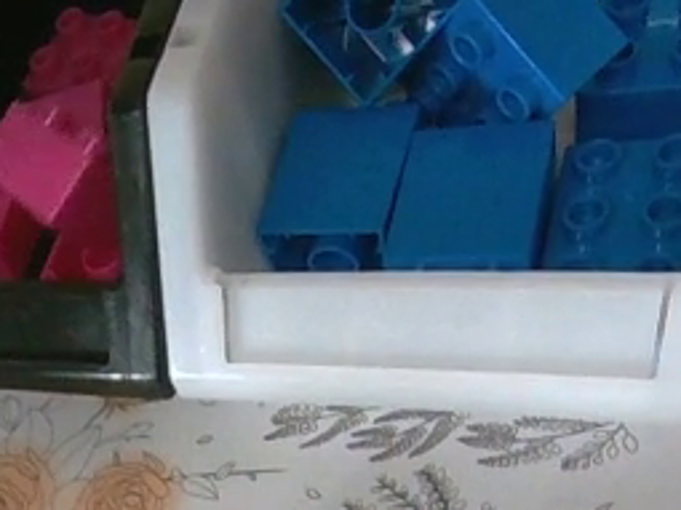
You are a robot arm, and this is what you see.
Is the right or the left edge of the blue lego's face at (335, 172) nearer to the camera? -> Right.
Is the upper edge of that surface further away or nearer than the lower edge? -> Further away.
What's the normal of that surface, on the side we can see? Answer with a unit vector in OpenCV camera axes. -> (-0.23, -0.61, -0.76)
